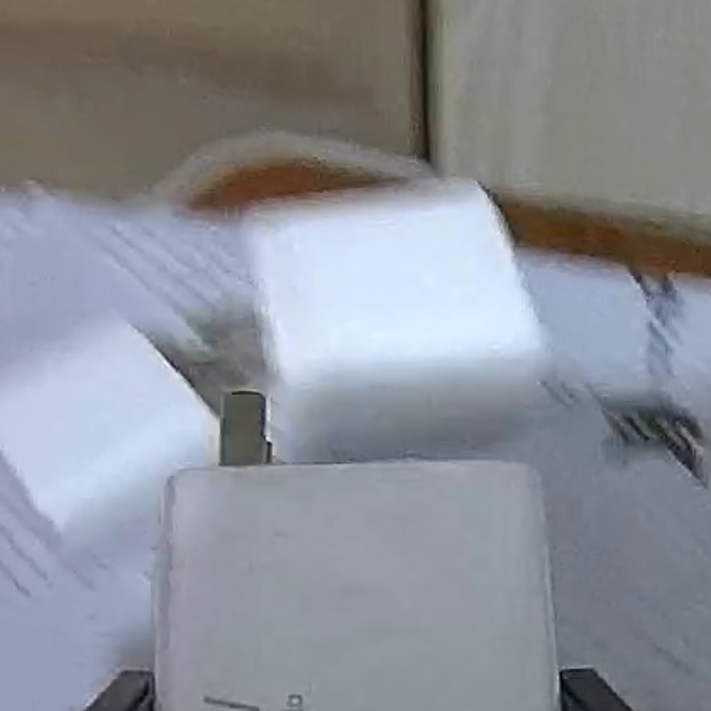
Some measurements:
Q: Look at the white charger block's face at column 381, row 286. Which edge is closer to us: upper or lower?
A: the lower edge
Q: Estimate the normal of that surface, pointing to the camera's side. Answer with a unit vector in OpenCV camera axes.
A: x=-0.02, y=-0.64, z=-0.77
